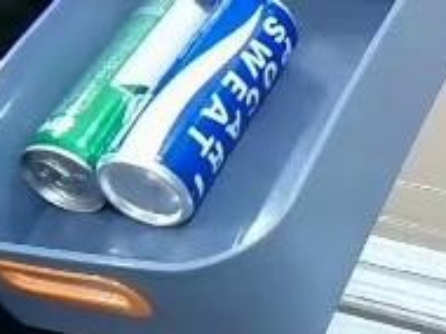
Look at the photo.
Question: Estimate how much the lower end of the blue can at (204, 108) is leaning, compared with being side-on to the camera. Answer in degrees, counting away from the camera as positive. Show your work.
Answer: Ends: lower (130, 217); upper (283, 3)
Axis, upper to lower (right, down, forward): x=-0.44, y=0.71, z=-0.54
Result: -36

